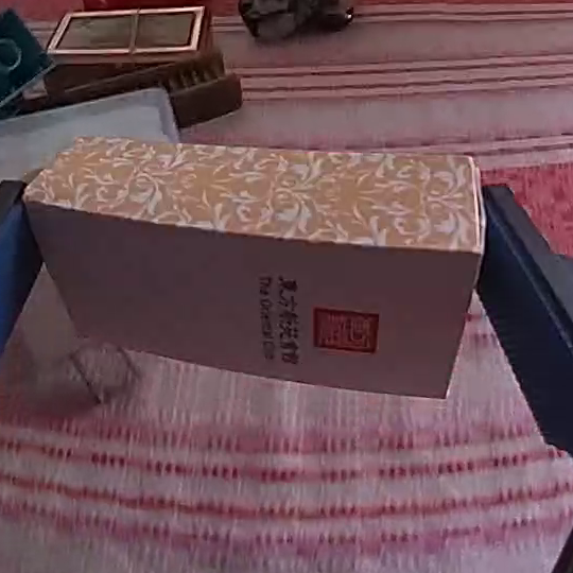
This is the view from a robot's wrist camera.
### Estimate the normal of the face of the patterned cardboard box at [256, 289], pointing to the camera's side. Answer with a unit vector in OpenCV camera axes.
x=-0.19, y=0.70, z=-0.69

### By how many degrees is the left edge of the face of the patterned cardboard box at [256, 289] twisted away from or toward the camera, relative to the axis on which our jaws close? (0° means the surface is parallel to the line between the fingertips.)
14° away from the camera.

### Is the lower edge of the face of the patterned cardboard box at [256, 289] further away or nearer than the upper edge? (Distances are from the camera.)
Further away.

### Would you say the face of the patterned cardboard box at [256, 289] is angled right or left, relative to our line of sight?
Left.

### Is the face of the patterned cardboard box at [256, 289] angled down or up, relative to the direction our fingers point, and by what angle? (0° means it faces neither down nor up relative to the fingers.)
8° down.

